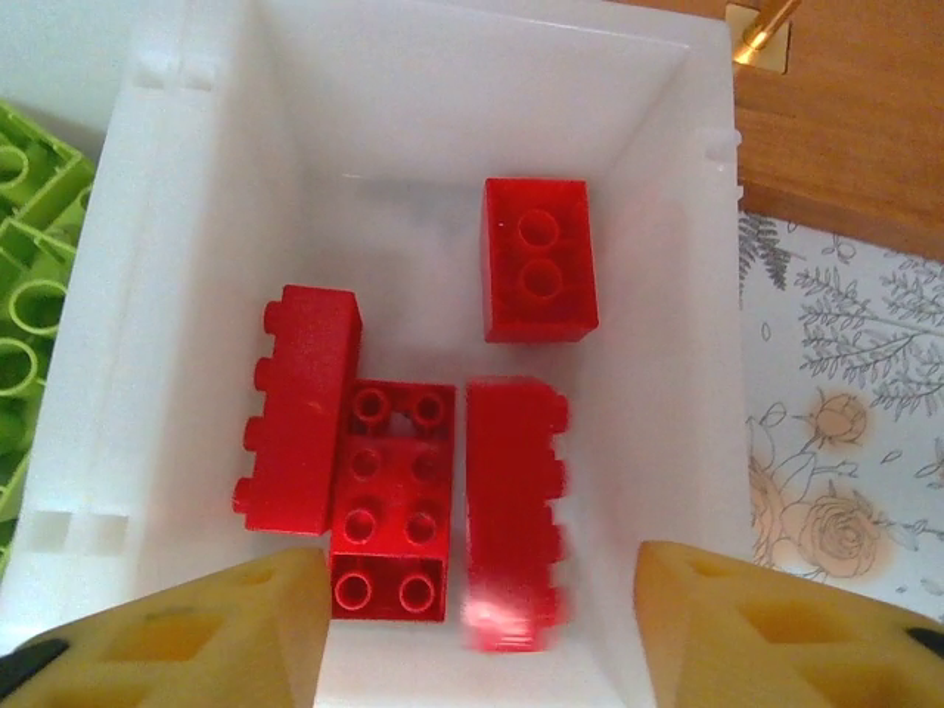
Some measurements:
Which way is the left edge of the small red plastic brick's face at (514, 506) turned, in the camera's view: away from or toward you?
Toward me.
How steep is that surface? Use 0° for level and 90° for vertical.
2°.
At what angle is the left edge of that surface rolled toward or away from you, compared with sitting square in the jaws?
Toward me by 7°.
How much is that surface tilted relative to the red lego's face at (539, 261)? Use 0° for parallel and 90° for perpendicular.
4°.
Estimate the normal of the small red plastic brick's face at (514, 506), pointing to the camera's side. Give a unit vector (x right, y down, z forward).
[0.11, -0.25, -0.96]
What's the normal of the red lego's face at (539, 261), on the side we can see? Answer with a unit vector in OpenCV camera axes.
[0.04, -0.21, -0.98]
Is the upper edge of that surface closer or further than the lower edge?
Further.
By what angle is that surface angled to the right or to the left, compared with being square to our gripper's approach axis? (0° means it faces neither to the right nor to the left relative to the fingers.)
To the right by 4°.
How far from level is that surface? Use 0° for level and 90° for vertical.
4°.
